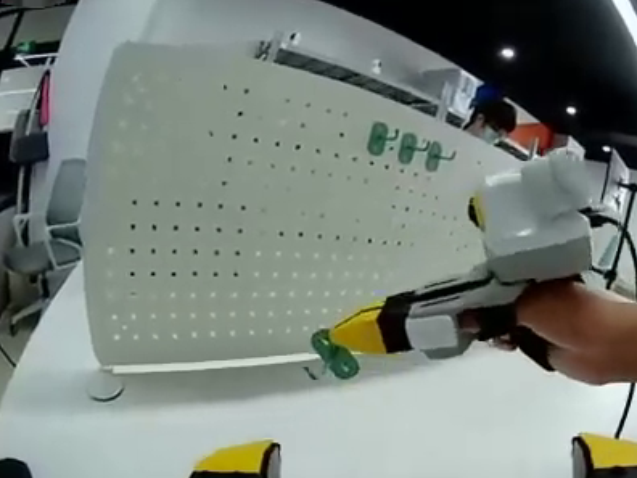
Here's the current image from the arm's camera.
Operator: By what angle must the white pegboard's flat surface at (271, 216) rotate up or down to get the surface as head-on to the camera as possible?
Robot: Turn it up by 11°
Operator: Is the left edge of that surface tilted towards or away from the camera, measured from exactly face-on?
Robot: Towards the camera
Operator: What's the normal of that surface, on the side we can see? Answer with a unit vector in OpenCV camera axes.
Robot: (0.39, 0.24, -0.89)
